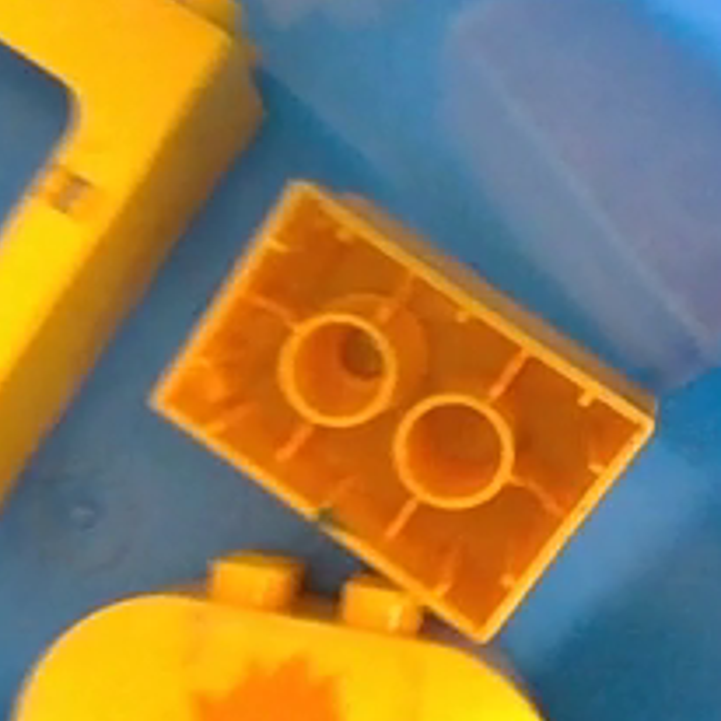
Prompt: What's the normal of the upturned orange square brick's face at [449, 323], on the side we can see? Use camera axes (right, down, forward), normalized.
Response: [-0.09, 0.05, -0.99]

